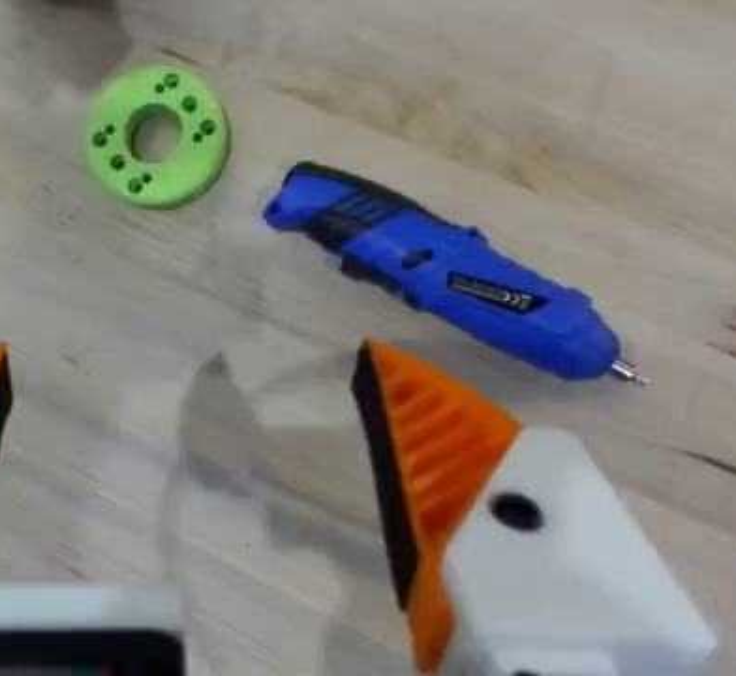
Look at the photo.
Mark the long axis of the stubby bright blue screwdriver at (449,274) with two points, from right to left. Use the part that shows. (645,386) and (282,179)
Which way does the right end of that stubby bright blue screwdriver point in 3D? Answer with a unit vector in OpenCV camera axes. x=0.85, y=0.53, z=0.06
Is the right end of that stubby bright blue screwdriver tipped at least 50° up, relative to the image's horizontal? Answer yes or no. No
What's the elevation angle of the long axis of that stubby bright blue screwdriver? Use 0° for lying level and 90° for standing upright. 1°
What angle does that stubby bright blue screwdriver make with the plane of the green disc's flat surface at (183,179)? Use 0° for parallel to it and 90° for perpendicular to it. 1°
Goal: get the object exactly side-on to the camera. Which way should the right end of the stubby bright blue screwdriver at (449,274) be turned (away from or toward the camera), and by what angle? Turn it 6° toward the camera
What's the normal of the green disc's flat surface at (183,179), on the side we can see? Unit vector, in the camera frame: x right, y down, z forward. x=0.09, y=-0.01, z=-1.00
